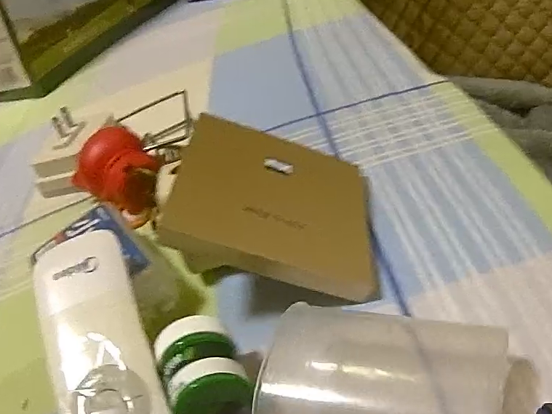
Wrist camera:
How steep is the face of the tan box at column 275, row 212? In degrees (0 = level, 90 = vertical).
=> 33 degrees
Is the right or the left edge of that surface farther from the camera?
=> right
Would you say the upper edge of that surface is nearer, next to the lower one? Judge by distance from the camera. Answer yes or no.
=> no
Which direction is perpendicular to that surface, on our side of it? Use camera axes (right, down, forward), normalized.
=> [0.29, -0.72, -0.63]
